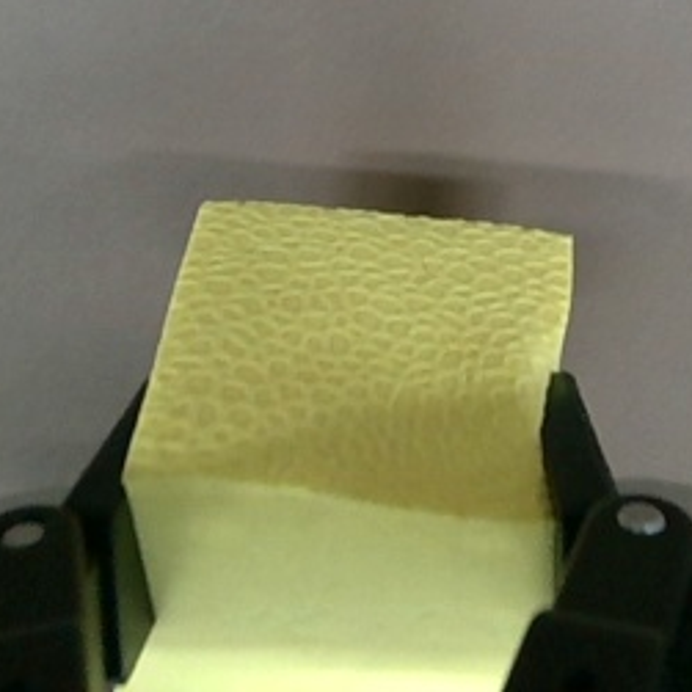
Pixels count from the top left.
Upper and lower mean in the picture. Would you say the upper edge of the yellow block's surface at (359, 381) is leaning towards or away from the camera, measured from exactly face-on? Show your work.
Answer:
Normal (right, down, forward): x=0.04, y=-0.71, z=-0.71
Result: Away from the camera
